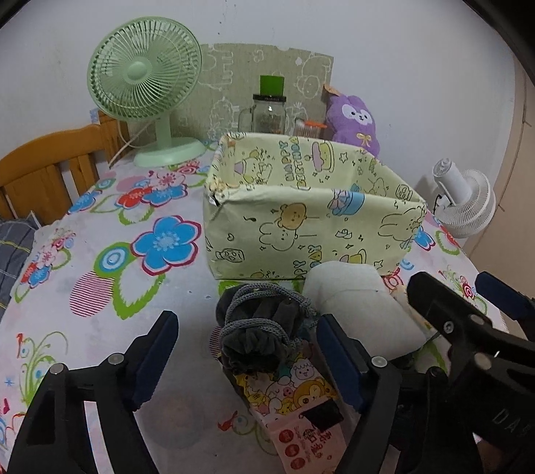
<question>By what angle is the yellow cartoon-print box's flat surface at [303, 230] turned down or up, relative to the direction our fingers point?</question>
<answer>30° down</answer>
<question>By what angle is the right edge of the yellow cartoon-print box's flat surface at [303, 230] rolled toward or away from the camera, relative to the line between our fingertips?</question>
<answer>3° away</answer>
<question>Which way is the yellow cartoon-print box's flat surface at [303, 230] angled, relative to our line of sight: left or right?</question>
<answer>Right</answer>
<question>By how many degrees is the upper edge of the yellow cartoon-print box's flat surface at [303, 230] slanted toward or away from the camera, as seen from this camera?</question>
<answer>41° toward</answer>
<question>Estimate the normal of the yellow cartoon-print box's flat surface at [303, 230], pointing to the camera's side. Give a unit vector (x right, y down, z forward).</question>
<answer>x=0.12, y=0.66, z=-0.74</answer>
